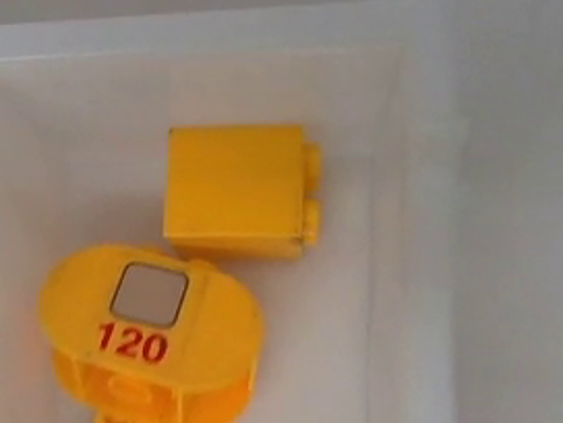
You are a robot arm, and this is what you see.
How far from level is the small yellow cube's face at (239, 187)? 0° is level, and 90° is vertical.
1°
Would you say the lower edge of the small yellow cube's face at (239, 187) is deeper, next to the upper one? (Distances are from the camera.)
No
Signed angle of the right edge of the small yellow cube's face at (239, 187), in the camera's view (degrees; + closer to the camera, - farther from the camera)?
5
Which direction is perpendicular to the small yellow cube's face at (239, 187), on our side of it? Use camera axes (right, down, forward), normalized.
[-0.03, -0.24, -0.97]
